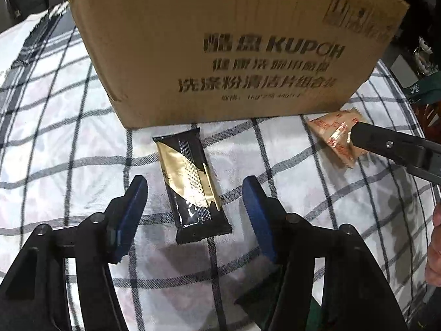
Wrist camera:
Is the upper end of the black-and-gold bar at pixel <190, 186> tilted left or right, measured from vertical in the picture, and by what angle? 18 degrees left
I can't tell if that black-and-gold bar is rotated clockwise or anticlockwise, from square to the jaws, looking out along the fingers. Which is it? Anticlockwise
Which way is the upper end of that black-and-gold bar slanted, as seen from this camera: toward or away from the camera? Away from the camera
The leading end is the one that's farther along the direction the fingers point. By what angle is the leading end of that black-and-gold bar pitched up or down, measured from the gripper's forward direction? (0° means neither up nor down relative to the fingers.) 44 degrees up
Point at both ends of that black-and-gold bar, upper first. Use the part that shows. <173, 131> and <208, 240>
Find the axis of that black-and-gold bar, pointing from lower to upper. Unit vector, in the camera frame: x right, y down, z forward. x=-0.35, y=-0.89, z=0.29
